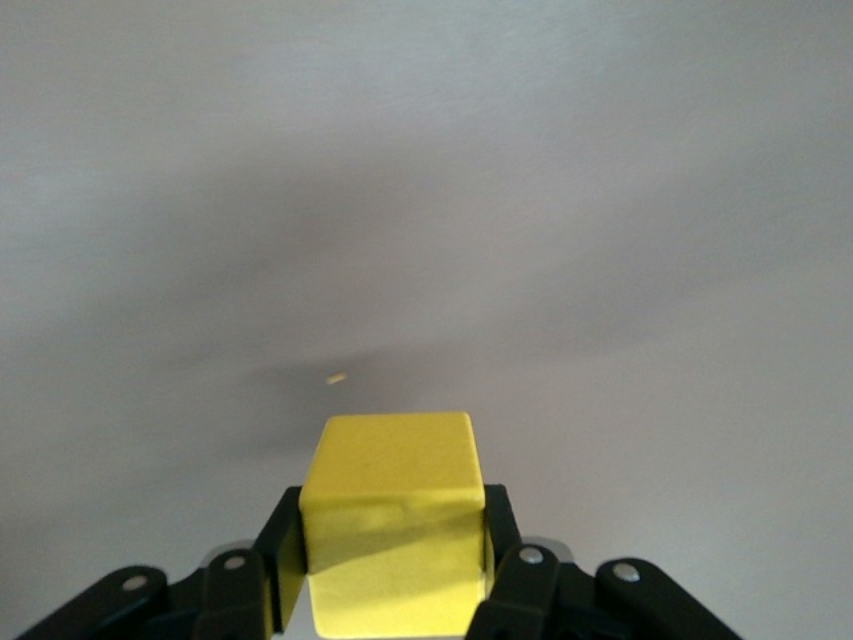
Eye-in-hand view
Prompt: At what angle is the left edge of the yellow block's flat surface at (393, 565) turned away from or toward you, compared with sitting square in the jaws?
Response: Away from me by 1 degree.

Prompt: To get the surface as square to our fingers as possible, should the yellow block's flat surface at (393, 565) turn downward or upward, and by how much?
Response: Turn it upward by 7 degrees.

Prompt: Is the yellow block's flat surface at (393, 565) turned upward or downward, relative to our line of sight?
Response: Downward.

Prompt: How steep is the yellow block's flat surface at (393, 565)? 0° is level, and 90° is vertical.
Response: 10 degrees.

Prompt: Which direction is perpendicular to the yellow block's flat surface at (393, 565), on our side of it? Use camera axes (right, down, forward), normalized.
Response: x=-0.01, y=0.23, z=-0.97

